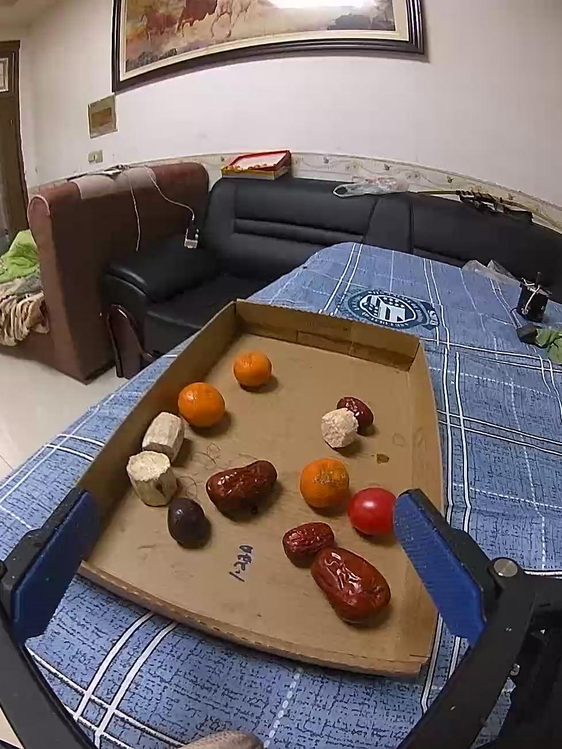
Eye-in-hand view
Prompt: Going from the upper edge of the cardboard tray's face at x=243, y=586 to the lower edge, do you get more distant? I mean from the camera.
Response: No.

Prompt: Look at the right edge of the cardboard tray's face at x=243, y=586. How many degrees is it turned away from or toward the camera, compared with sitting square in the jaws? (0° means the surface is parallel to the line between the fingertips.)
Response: 0 degrees.

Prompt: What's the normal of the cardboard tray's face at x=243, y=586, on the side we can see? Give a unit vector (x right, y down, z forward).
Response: x=0.07, y=-0.81, z=-0.59

